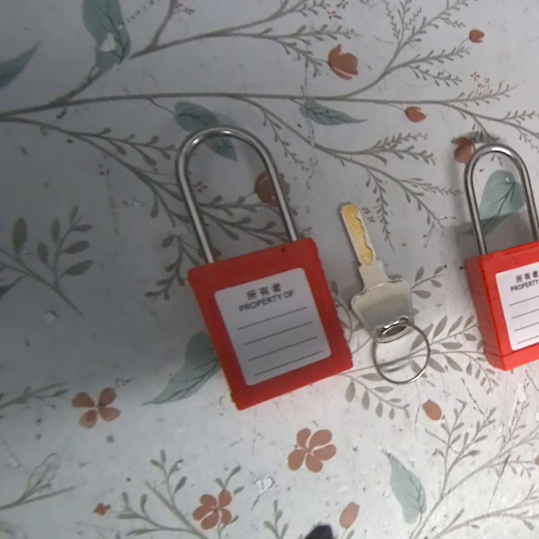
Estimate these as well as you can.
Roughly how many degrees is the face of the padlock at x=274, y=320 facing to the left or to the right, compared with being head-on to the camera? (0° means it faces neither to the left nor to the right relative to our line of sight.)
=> 5° to the left
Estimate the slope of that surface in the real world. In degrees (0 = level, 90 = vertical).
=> 0°
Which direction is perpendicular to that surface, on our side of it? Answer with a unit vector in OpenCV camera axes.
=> x=-0.10, y=-0.04, z=-0.99
